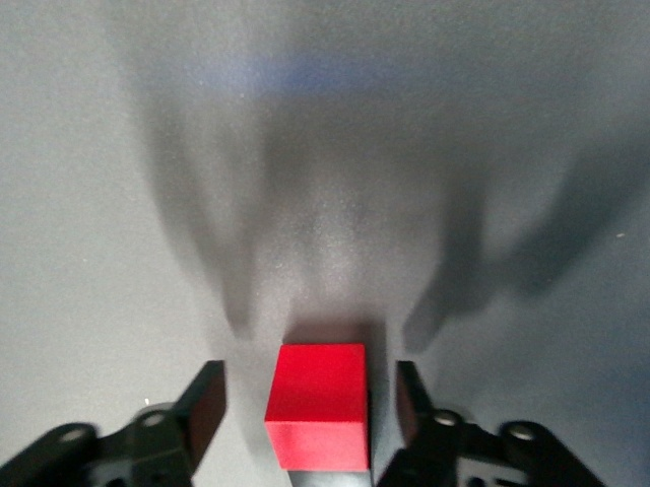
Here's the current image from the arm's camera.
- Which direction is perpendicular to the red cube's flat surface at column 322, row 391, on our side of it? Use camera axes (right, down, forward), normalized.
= x=-0.09, y=-0.80, z=-0.59
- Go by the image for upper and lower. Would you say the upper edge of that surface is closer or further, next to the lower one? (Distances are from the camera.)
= further
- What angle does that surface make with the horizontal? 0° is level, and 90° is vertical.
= 86 degrees
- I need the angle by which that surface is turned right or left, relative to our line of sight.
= 7 degrees left
